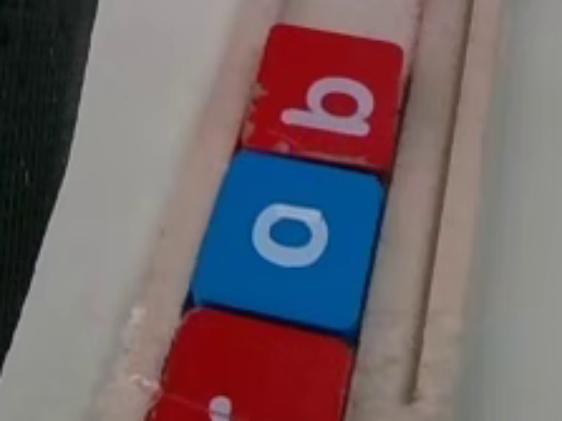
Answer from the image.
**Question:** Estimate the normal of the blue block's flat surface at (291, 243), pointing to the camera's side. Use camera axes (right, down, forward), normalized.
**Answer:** [0.00, -0.49, -0.87]

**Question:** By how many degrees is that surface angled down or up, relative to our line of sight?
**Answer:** 27° up.

